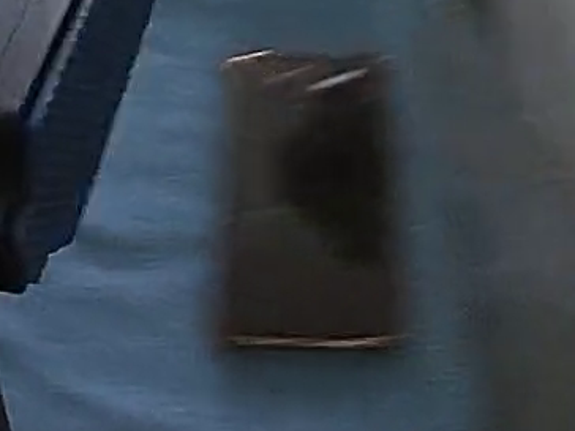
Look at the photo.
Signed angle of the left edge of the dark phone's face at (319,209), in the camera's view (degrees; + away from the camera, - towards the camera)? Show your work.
Normal (right, down, forward): x=-0.02, y=-0.49, z=-0.87
Result: 0
